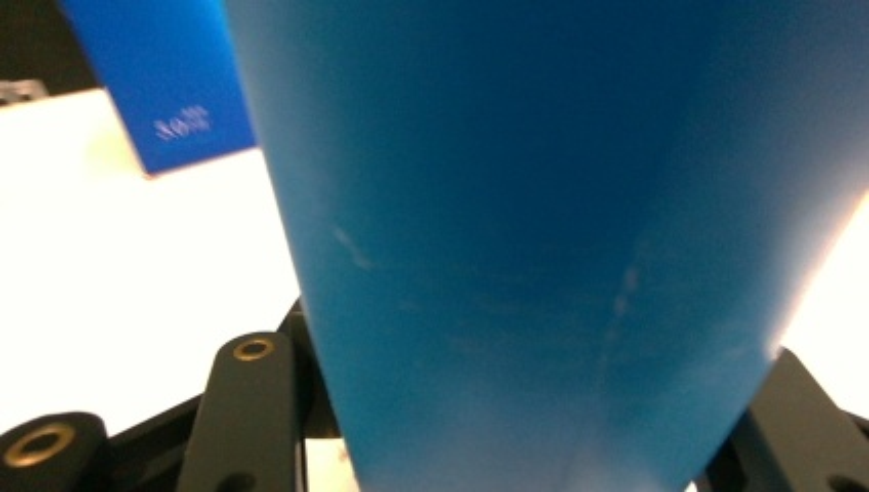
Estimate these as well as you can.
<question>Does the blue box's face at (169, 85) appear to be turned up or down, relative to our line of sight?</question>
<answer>down</answer>
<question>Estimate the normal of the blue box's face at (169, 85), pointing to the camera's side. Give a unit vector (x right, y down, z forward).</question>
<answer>[0.54, 0.51, -0.67]</answer>
